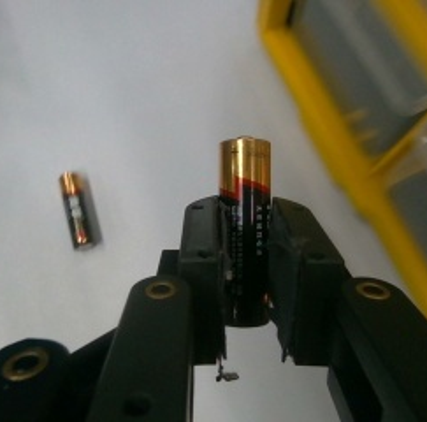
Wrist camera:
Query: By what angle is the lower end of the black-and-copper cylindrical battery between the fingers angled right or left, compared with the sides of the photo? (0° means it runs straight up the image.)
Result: 1 deg right.
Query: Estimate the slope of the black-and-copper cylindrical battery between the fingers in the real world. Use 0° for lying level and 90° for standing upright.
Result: 16 deg.
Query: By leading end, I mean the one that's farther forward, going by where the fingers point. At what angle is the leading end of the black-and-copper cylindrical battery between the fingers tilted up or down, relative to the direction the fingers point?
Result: 71 deg up.
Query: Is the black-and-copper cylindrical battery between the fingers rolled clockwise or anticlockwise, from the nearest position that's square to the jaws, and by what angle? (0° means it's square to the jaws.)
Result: 1 deg anticlockwise.
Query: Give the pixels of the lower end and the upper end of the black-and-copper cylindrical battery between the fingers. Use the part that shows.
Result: [247, 326] and [244, 137]
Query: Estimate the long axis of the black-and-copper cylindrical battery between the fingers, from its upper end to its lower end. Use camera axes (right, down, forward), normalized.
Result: (0.01, 1.00, -0.02)
